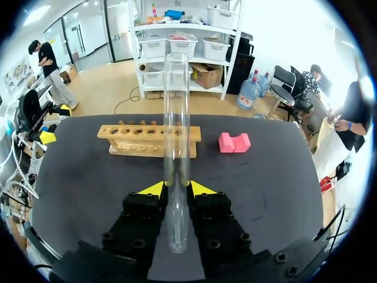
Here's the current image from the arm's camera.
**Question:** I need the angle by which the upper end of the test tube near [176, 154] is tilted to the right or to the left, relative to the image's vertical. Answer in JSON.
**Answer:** {"direction": "left", "degrees": 1}

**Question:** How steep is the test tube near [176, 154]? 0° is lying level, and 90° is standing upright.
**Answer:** 32 deg

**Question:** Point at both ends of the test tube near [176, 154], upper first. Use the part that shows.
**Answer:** [176, 53] and [179, 253]

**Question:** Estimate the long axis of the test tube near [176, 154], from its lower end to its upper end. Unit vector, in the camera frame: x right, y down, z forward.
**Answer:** x=-0.01, y=-1.00, z=0.01

